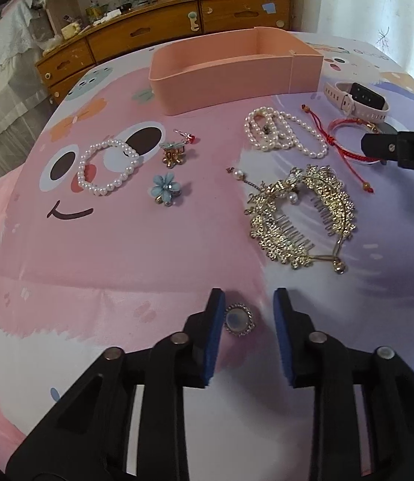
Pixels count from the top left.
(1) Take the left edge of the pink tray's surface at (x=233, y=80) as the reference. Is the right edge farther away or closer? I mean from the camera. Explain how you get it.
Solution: Normal (right, down, forward): (0.19, 0.89, -0.41)
Result: Farther away
